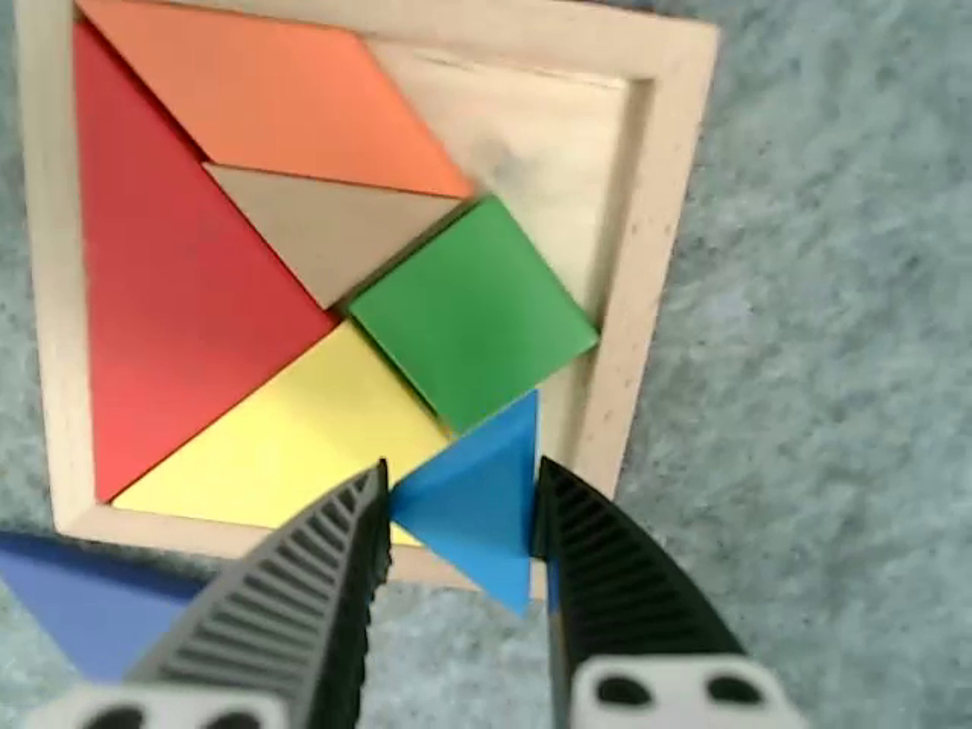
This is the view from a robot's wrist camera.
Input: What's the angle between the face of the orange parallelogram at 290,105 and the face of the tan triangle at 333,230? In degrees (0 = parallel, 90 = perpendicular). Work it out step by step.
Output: Normal (right, down, forward): x=0.03, y=0.51, z=-0.86
Other normal: x=0.05, y=0.46, z=-0.89
Result: 3°
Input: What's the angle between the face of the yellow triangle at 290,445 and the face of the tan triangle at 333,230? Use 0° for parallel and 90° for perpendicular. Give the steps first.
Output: Normal (right, down, forward): x=0.04, y=0.44, z=-0.90
Other normal: x=0.05, y=0.46, z=-0.89
Result: 1°
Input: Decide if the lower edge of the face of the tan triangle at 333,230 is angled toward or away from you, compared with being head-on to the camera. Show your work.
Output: Normal (right, down, forward): x=0.05, y=0.46, z=-0.89
Result: away
